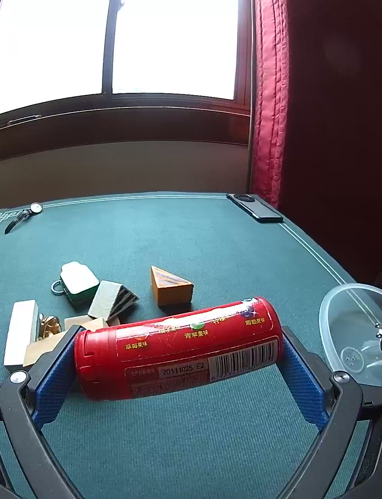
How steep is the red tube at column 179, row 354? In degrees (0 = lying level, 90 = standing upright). 7 degrees
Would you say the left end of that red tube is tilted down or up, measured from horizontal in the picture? down
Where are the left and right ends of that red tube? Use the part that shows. column 76, row 370 and column 280, row 326
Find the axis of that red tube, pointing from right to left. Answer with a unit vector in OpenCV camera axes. x=-0.97, y=0.17, z=-0.19
